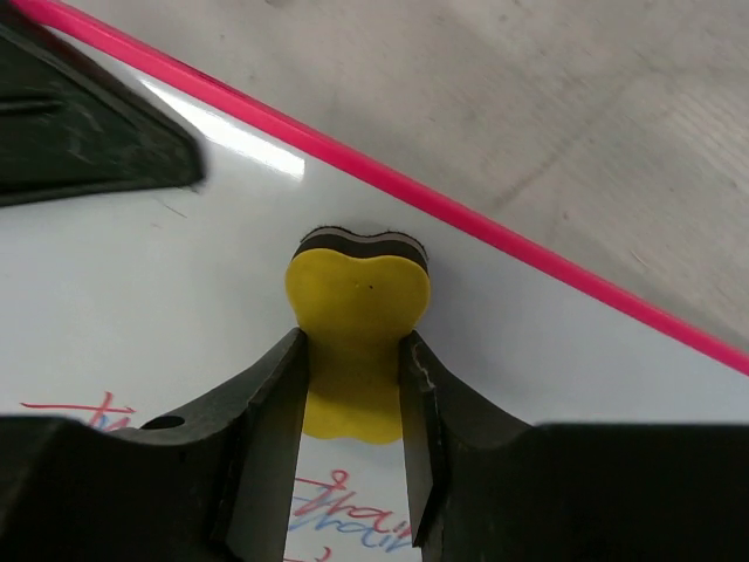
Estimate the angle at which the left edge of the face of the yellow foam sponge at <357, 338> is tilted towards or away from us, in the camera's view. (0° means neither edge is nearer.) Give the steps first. Normal (right, down, forward): [-0.05, 0.47, -0.88]
Result: 5 degrees away
